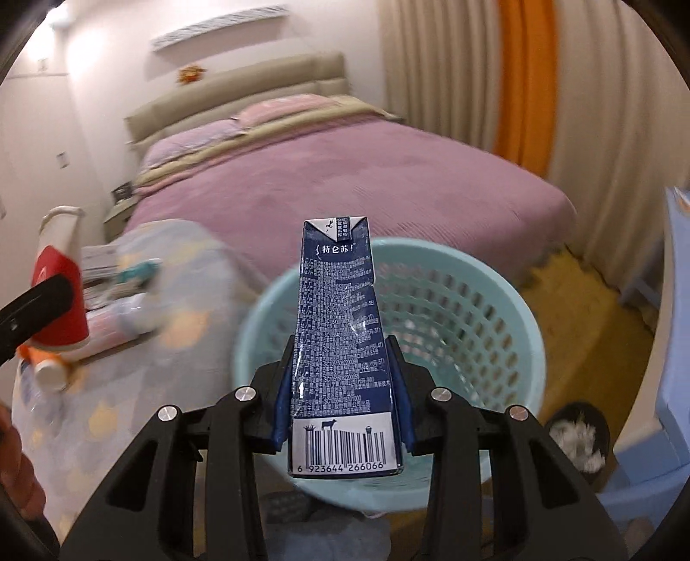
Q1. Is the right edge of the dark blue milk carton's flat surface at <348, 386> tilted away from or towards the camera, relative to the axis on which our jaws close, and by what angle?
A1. 3 degrees towards

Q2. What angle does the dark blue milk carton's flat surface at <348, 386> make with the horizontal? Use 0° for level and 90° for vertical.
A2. 3 degrees

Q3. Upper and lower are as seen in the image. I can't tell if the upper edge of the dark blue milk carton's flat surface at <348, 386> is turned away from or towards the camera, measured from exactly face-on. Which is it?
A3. Away

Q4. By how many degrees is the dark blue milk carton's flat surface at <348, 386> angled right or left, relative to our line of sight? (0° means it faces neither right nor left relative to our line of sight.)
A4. 3 degrees left

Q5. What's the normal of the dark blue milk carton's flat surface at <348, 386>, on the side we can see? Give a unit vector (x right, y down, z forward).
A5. (-0.06, -0.72, -0.69)

